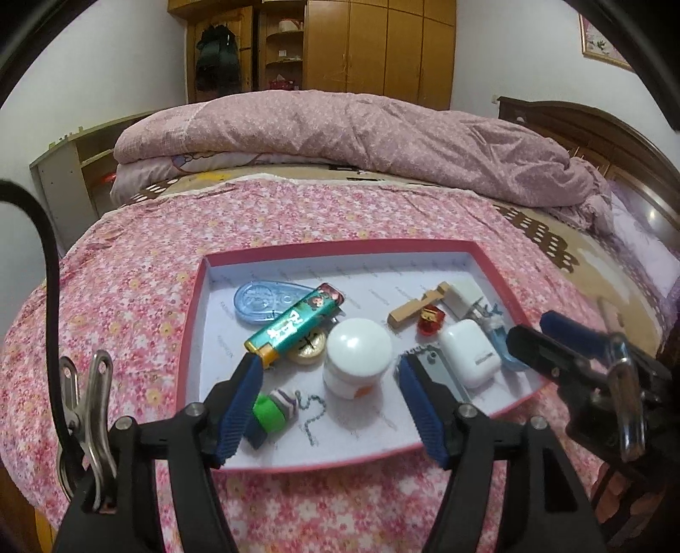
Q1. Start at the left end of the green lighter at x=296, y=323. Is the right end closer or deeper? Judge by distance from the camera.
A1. Deeper.

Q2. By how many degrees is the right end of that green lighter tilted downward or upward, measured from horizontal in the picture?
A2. Up by 38°.

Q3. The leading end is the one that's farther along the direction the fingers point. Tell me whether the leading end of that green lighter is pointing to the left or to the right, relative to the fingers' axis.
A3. Right.

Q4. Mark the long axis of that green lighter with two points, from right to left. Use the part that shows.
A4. x=339, y=289 and x=252, y=357

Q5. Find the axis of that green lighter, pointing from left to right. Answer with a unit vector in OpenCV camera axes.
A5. (0.65, -0.49, 0.58)

